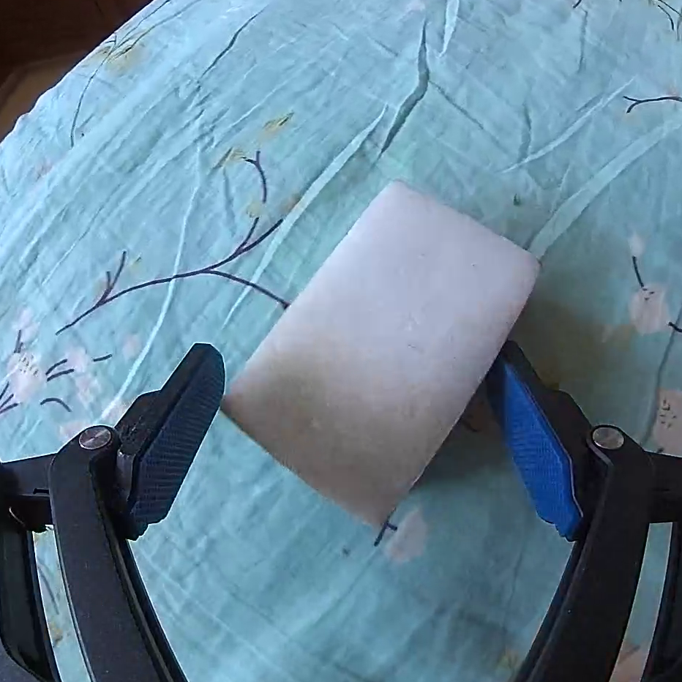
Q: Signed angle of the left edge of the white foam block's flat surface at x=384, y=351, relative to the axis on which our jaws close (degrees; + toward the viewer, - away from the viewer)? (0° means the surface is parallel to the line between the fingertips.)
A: -4
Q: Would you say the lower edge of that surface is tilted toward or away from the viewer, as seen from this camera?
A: Toward.
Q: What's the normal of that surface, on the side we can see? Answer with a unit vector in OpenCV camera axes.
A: [-0.08, -0.18, -0.98]
